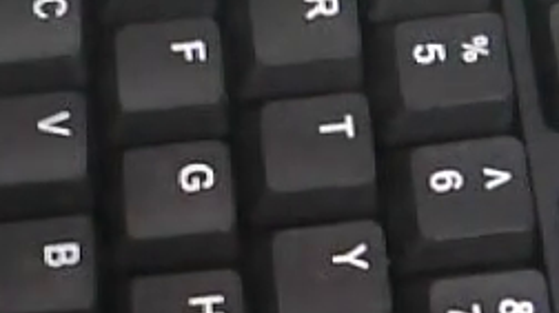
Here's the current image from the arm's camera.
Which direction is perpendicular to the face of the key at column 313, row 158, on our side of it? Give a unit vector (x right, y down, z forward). (0.00, -0.48, -0.88)
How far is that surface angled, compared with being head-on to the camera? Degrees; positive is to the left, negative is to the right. -2
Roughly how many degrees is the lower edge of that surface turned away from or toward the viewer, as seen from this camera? Toward by 29°.
